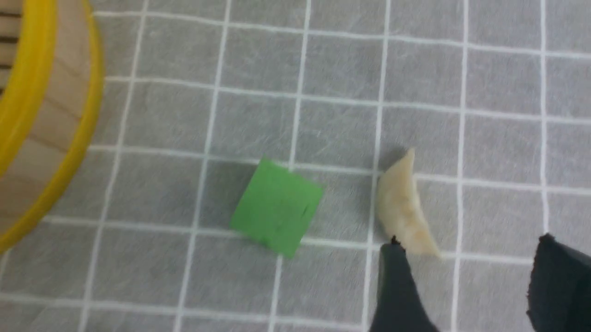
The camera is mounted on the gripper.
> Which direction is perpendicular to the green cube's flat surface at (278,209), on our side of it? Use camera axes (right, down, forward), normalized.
(0.02, -0.22, -0.98)
